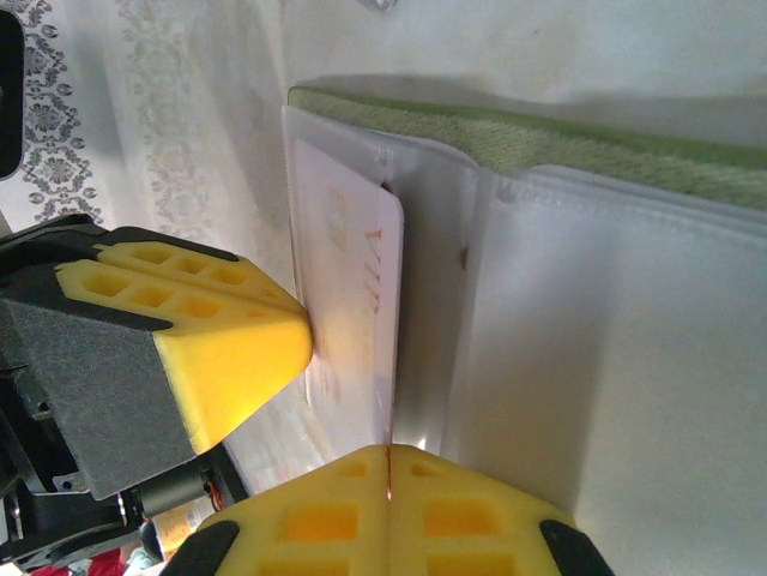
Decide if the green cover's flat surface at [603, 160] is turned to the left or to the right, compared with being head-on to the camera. left
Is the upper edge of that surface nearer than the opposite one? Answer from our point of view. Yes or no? yes
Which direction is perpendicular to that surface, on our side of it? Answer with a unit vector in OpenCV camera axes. x=-0.82, y=0.33, z=-0.47
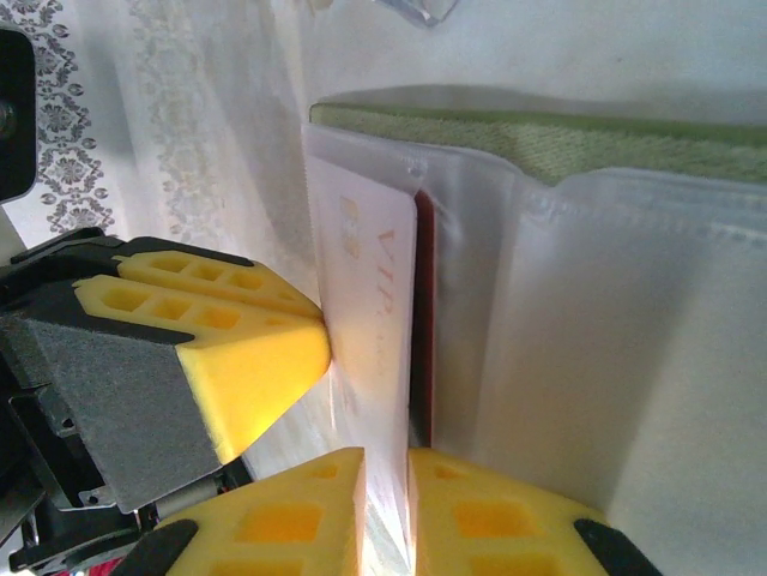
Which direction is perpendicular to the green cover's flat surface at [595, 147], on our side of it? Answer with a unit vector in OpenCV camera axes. x=-0.84, y=0.20, z=-0.51
